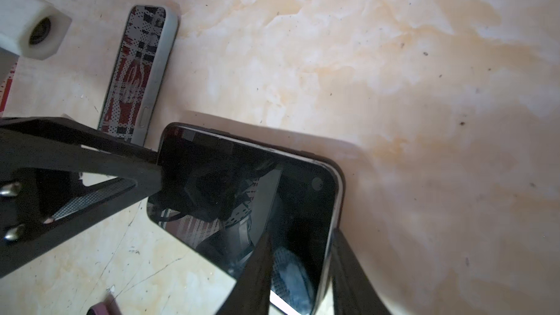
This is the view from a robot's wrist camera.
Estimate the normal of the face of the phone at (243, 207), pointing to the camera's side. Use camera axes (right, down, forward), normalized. x=-0.52, y=-0.01, z=-0.86
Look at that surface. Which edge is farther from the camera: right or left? Left
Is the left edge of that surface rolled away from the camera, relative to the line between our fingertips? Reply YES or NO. YES
